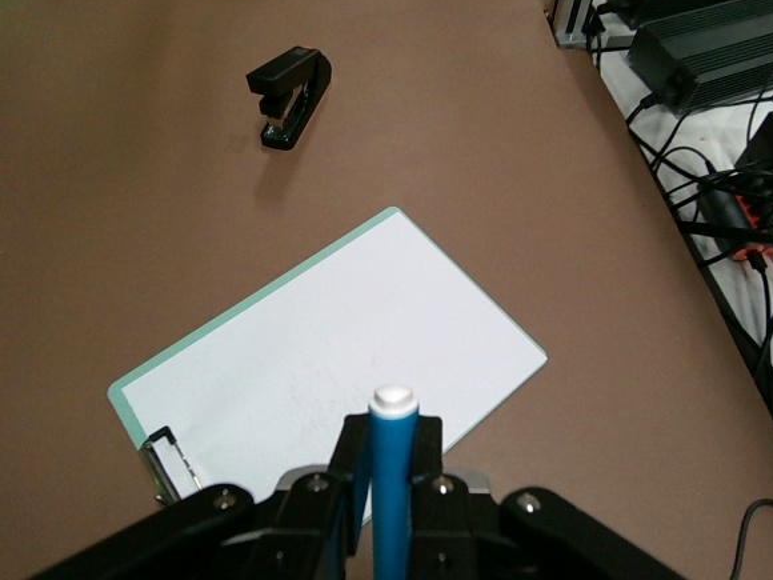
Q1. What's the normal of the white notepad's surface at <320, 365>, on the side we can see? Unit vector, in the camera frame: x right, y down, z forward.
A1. x=-0.04, y=-0.49, z=-0.87

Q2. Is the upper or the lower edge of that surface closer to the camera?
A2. lower

